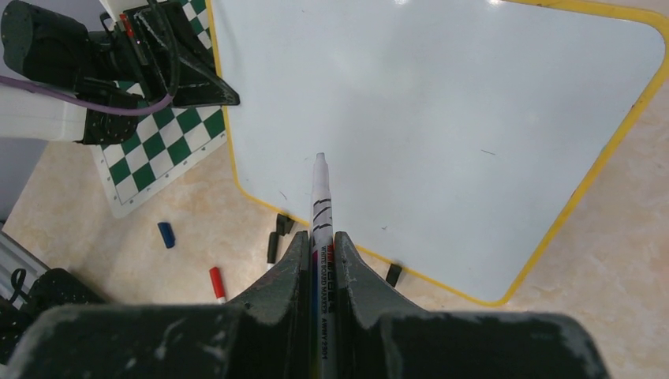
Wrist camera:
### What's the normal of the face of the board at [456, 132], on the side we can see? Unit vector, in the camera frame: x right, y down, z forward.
(-0.46, 0.51, -0.73)

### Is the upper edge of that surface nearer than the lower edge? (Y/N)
Y

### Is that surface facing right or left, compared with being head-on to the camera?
left

